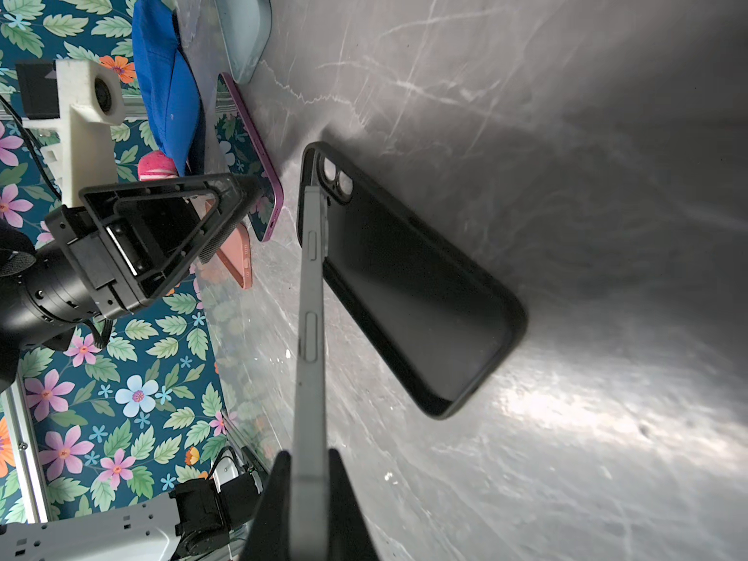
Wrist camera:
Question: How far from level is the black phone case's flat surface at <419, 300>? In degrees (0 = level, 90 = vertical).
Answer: 2 degrees.

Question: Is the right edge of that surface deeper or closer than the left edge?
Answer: Closer.

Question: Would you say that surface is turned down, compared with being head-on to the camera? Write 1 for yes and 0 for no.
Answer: 1

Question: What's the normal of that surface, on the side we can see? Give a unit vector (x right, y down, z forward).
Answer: x=-0.75, y=0.24, z=-0.62

